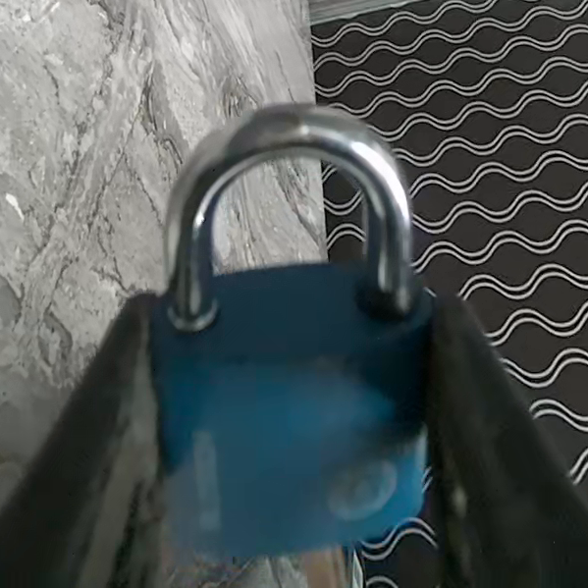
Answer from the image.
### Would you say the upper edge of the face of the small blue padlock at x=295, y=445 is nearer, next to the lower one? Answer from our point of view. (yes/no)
Yes.

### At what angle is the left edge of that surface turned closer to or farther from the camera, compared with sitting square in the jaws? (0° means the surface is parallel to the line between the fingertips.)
5 degrees closer.

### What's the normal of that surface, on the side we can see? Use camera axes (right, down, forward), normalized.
[0.08, 0.72, -0.69]

